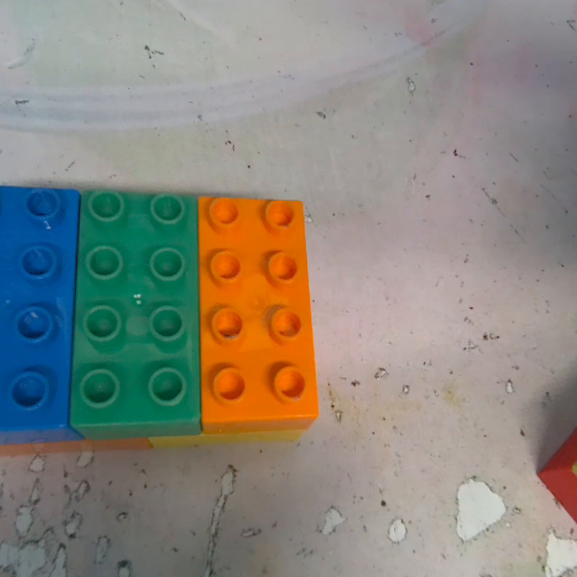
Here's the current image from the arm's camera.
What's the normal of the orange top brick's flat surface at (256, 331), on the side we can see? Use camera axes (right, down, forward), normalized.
[0.10, -0.41, -0.91]
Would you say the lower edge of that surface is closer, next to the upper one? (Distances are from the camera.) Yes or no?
Yes
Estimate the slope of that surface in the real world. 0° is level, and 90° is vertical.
1 degree
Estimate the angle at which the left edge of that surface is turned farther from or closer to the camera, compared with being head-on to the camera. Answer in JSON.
{"direction": "closer", "degrees": 2}
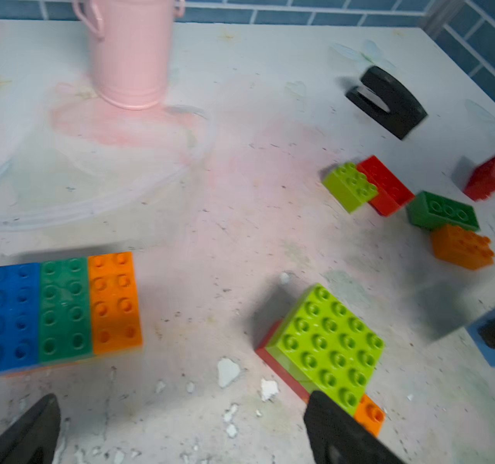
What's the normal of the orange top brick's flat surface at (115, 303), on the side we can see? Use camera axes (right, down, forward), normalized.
[0.33, -0.47, -0.82]
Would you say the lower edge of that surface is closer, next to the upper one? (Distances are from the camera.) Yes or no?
Yes
